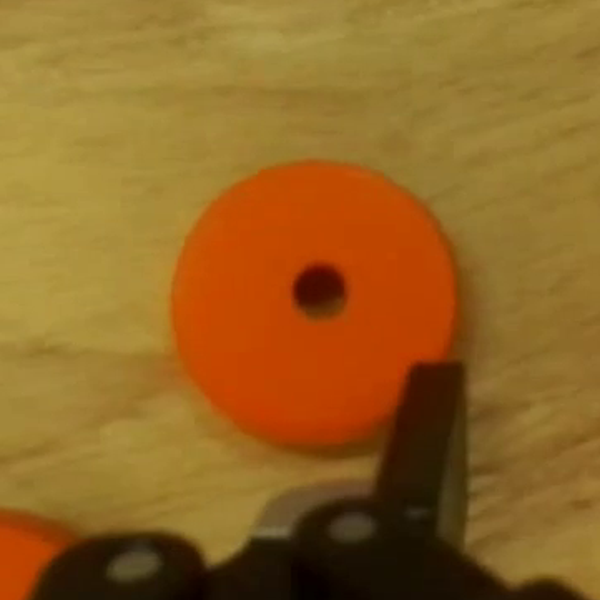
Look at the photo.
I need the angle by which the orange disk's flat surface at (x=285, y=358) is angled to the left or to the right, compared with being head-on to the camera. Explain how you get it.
Normal (right, down, forward): (0.01, -0.10, -0.99)
Result: 0°
